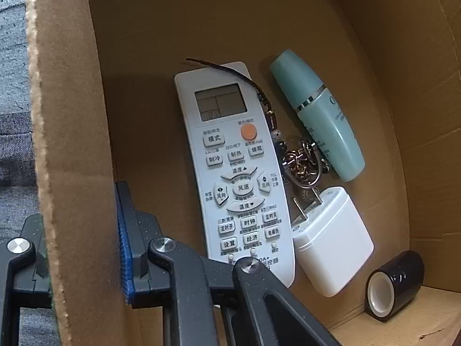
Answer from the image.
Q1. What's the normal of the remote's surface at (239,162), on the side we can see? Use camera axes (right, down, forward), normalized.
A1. x=0.17, y=-0.21, z=-0.96

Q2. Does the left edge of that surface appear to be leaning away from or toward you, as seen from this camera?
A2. toward

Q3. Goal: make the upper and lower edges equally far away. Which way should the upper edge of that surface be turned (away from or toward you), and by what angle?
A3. turn it 14 deg toward me

